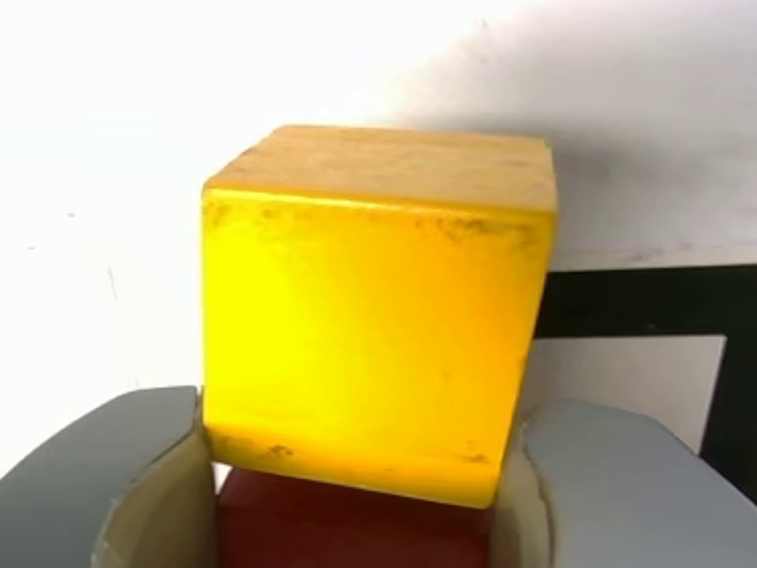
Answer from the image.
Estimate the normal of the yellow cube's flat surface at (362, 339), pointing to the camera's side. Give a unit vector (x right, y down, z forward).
[-0.14, 0.22, -0.96]

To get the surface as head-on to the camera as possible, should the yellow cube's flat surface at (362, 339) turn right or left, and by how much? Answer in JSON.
{"turn": "right", "degrees": 9}

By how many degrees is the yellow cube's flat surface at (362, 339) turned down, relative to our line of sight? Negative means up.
17

